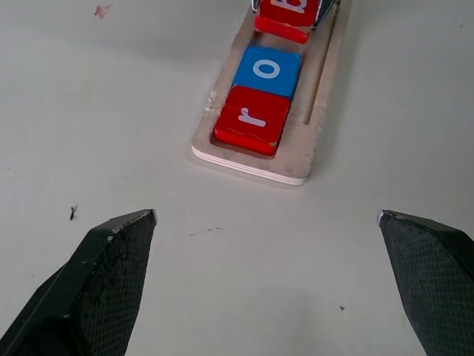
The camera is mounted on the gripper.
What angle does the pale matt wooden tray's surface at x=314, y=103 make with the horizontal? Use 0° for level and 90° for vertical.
9 degrees.
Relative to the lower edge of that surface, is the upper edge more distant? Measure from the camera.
Yep.
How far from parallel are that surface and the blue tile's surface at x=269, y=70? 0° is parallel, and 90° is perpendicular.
8 degrees.
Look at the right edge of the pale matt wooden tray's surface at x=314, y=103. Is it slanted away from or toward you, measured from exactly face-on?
Away from me.
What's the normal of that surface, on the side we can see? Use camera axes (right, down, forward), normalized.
(0.17, -0.40, -0.90)
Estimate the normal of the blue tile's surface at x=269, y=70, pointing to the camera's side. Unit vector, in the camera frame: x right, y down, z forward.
(0.04, -0.46, -0.89)
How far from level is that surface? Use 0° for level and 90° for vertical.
2 degrees.
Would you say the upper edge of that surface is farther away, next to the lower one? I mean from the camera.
Yep.
